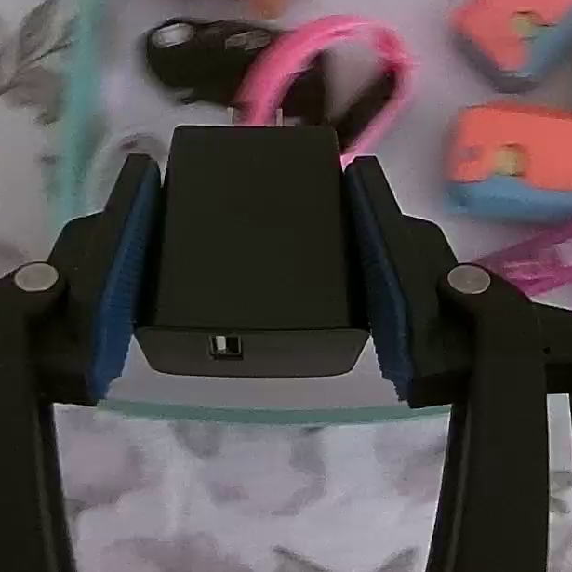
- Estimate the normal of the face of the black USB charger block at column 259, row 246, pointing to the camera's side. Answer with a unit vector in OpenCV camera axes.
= [0.08, -0.27, -0.96]
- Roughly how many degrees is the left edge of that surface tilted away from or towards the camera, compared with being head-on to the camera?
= 2 deg towards
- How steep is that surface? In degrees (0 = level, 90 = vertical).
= 18 deg
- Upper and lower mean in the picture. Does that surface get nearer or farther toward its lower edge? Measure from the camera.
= nearer
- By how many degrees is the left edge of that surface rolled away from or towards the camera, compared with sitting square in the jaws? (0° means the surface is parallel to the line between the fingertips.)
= 1 deg towards
